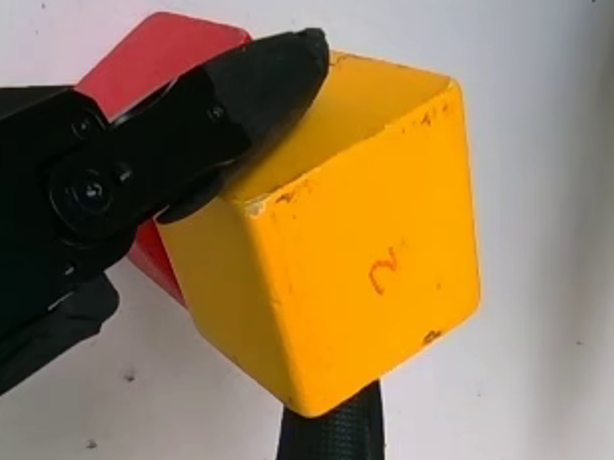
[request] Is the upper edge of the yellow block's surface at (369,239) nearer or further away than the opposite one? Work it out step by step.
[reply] Normal (right, down, forward): [0.65, 0.23, -0.72]
Result: Nearer
